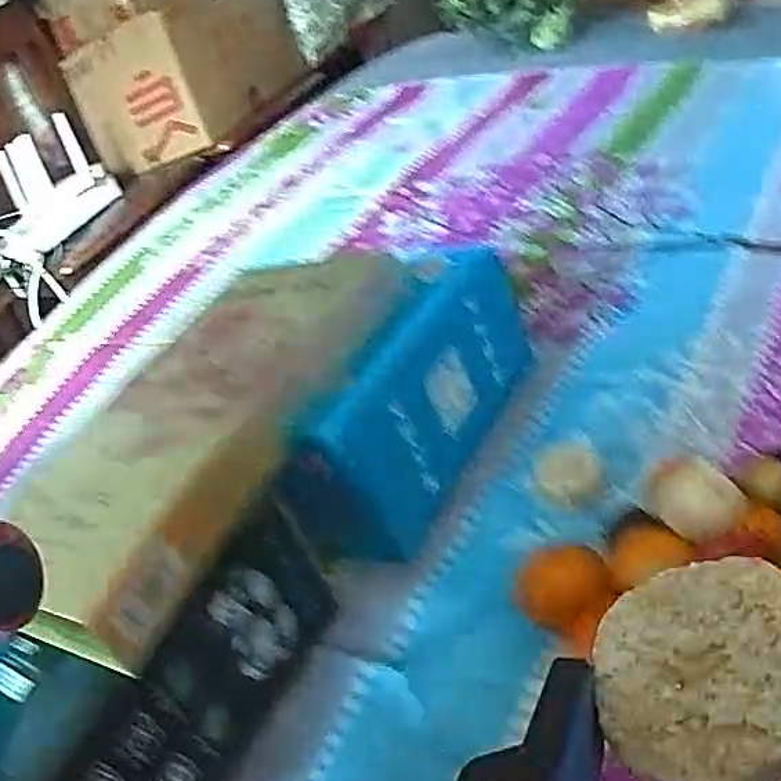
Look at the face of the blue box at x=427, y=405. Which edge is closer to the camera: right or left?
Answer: The left edge.
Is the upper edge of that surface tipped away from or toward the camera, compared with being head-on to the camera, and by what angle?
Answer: Away from the camera by 2 degrees.
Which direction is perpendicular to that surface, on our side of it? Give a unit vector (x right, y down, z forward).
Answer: x=0.78, y=-0.03, z=-0.63
